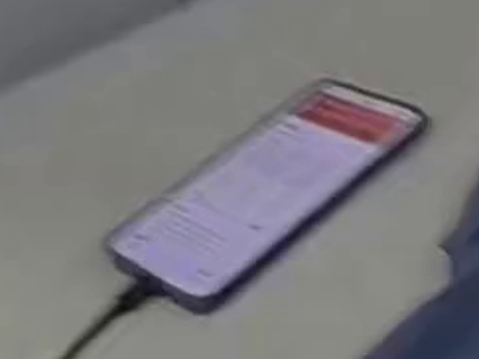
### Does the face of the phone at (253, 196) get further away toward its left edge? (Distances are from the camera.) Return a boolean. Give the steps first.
Normal (right, down, forward): [-0.27, -0.80, -0.53]
Result: true

